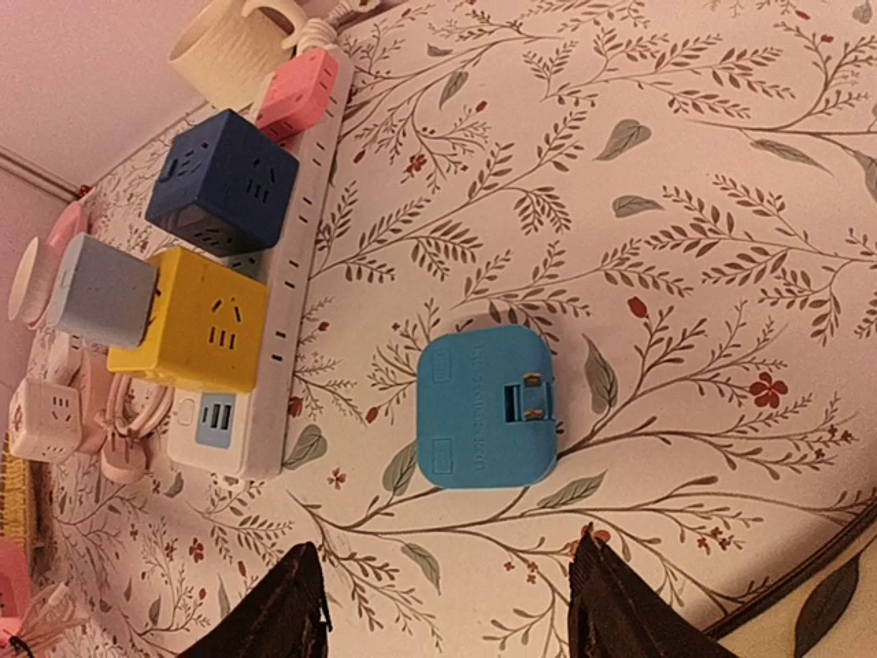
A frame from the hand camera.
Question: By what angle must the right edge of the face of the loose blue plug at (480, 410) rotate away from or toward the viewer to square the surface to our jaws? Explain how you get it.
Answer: Normal (right, down, forward): [-0.44, -0.27, -0.86]
Line between the fingertips: [1.00, -0.02, -0.01]
Result: Turn it away from the viewer by 25°.

